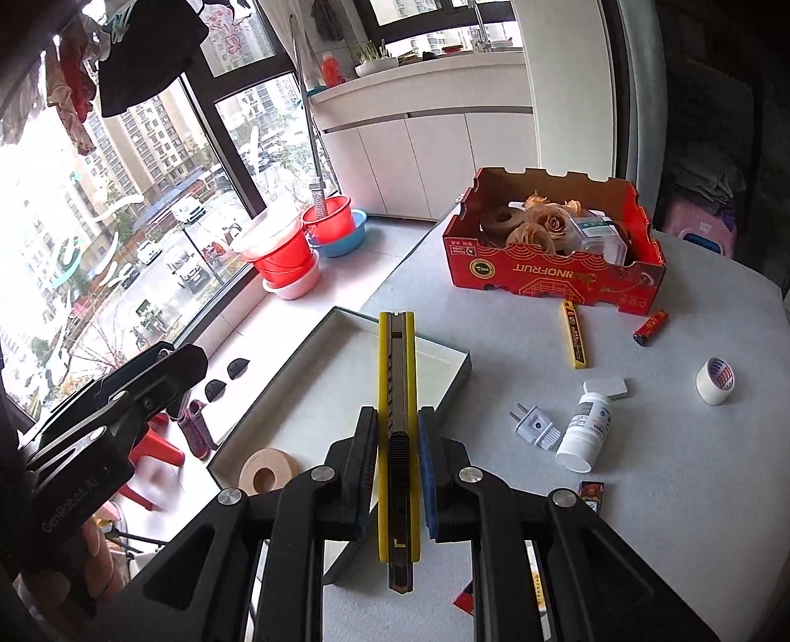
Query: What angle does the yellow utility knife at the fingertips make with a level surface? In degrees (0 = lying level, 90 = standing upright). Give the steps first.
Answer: Ends: upper column 396, row 311; lower column 400, row 593
Axis, lower to upper (right, down, forward): (-0.01, -0.89, 0.45)
Up: (-0.26, -0.65, -0.72)
Result: 15°
